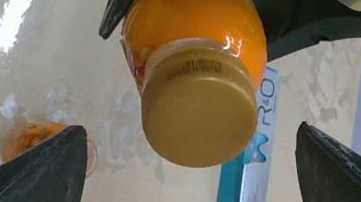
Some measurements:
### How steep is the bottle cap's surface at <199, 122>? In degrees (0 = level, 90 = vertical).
47 degrees

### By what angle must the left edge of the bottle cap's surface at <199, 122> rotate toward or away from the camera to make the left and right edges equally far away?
Turn it 5 degrees away from the camera

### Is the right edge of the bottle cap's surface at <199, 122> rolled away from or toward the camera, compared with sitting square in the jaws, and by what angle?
4 degrees away

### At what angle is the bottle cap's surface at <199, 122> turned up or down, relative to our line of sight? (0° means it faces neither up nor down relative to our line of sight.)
36 degrees down

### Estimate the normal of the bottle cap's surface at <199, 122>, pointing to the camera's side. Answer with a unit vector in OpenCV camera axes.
[0.04, 0.55, -0.84]

